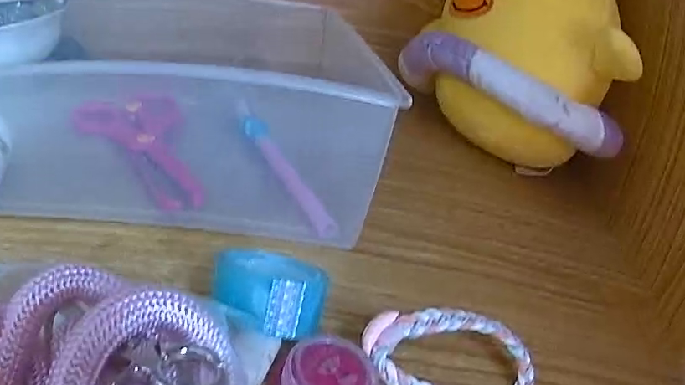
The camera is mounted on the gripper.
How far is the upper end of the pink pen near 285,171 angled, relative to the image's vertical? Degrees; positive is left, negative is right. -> 37
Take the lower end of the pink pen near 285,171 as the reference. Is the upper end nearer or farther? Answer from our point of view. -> nearer
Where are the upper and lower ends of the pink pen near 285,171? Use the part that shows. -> 234,106 and 332,239
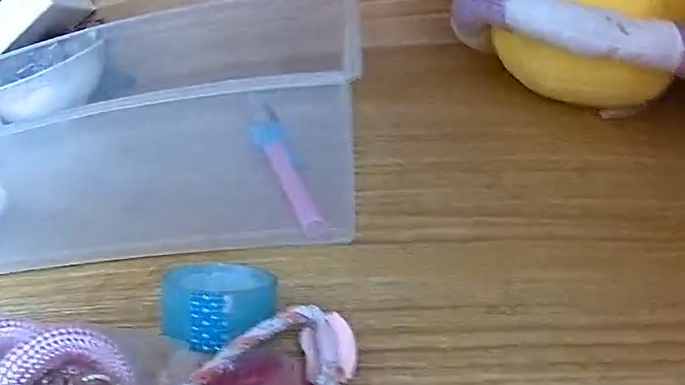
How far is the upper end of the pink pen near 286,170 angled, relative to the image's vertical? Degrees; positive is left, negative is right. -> 25
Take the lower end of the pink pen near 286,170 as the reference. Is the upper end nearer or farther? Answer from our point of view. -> nearer
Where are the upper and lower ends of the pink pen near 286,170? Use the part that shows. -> 253,103 and 318,239
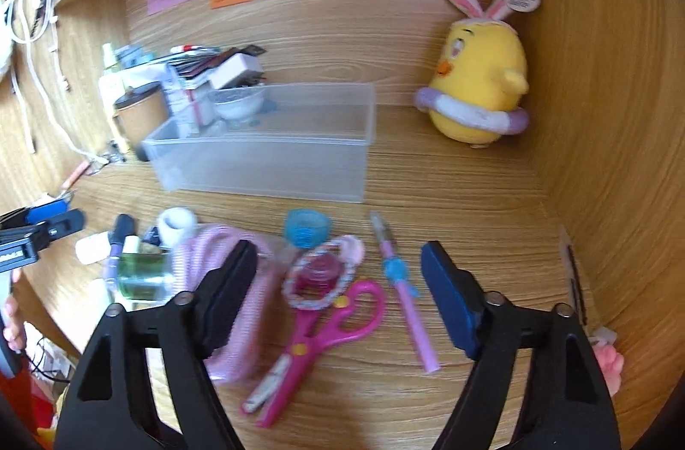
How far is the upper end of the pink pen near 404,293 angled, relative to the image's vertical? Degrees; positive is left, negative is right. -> 20
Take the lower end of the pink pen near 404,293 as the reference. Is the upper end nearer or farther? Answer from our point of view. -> farther
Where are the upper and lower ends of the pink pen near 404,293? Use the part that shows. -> 373,212 and 433,372
